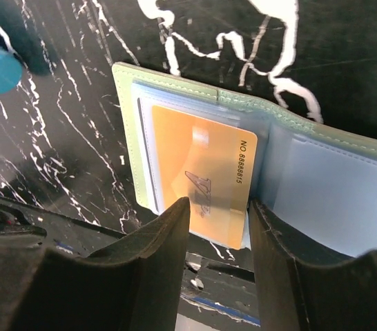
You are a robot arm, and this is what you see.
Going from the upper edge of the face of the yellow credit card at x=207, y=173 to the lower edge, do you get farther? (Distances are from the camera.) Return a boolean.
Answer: True
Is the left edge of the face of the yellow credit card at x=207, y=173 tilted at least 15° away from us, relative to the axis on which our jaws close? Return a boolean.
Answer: True
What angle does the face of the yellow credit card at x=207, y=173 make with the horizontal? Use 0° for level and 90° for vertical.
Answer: 4°.
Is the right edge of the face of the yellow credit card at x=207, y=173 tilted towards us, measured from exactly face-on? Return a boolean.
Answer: True
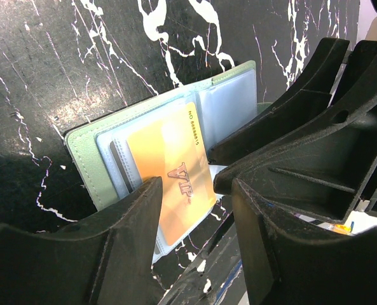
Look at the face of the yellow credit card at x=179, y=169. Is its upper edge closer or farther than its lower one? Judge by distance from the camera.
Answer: Closer.
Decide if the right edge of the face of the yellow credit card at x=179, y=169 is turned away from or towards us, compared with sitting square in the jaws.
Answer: Away.
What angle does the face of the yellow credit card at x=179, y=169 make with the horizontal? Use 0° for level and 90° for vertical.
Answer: 3°.
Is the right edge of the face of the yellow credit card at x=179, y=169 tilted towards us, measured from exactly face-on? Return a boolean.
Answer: False
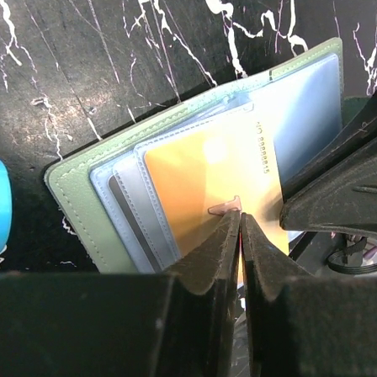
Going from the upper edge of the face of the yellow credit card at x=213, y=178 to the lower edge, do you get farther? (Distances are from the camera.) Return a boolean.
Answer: True
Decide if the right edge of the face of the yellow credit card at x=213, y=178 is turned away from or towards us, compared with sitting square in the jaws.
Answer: Away.
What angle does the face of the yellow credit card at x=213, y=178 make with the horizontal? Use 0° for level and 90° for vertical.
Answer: 22°.
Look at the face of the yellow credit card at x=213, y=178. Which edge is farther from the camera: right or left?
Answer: Right.
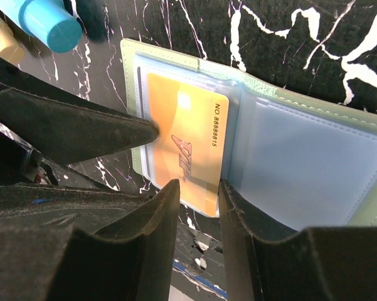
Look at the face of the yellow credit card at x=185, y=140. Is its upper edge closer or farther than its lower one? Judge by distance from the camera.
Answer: Closer.
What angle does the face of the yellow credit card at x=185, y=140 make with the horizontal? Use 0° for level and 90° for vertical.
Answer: 3°.
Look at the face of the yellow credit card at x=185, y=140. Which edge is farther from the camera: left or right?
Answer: Left.
